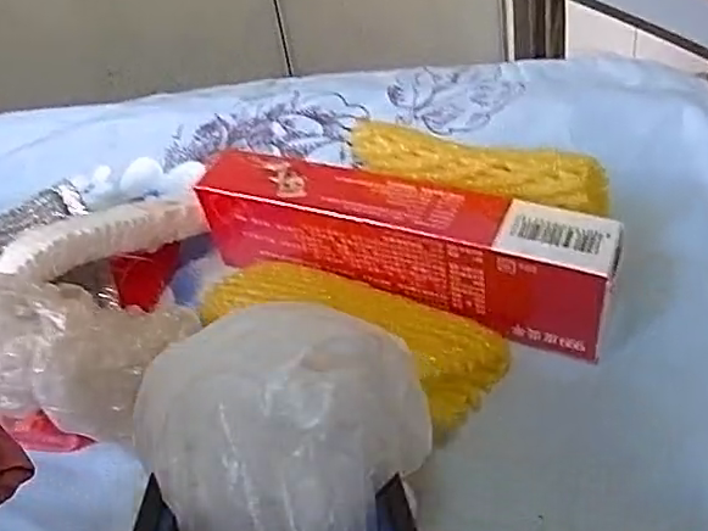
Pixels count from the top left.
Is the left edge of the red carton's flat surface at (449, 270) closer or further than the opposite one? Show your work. Normal (right, down, forward): [-0.42, 0.68, -0.61]
Result: further
